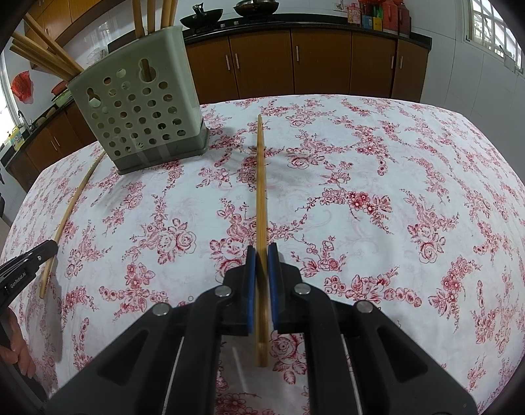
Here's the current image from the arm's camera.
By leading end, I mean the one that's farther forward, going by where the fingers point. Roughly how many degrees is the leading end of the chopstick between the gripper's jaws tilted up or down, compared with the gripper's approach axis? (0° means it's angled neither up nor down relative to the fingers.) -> Up by 34°
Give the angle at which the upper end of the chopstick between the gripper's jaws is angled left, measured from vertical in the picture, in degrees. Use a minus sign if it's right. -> 1
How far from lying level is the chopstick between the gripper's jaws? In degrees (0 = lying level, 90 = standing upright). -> 2°
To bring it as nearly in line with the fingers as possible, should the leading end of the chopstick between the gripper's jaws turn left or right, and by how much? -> Turn it right by 1°
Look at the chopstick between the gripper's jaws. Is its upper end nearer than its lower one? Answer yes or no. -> No
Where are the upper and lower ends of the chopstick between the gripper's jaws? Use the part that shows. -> column 260, row 114 and column 263, row 366
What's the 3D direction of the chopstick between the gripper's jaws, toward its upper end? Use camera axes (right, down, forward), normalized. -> (-0.01, -0.76, 0.64)
